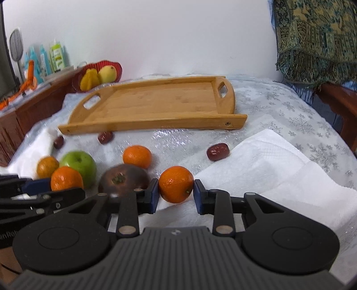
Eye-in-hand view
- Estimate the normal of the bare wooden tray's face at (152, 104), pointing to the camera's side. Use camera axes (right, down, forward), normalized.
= (-0.10, -0.79, -0.60)
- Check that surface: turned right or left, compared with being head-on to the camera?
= Left.
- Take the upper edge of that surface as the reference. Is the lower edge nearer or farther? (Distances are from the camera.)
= Nearer.
